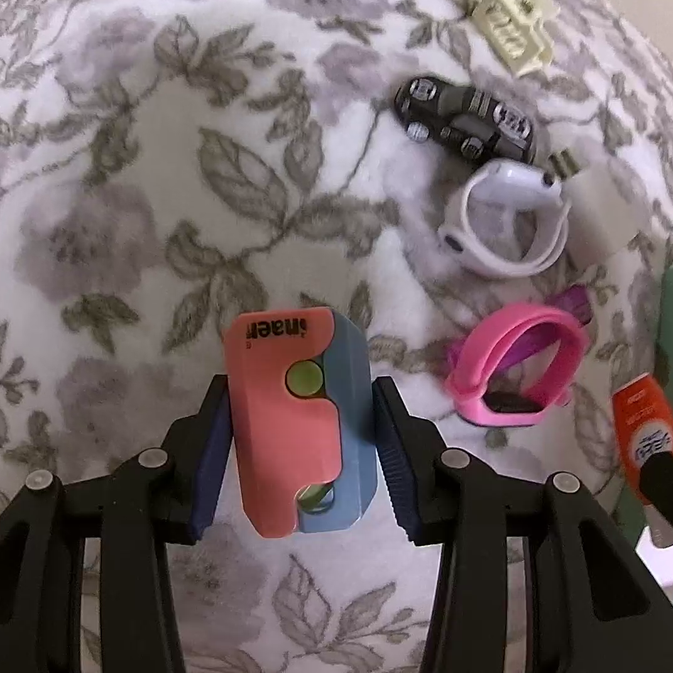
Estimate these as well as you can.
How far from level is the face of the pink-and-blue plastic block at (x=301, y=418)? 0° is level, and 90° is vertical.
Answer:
4°.
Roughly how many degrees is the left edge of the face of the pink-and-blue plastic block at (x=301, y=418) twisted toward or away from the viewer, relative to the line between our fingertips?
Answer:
Toward by 3°.
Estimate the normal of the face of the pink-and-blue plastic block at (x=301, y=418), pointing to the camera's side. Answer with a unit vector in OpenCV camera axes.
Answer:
x=0.15, y=0.01, z=-0.99
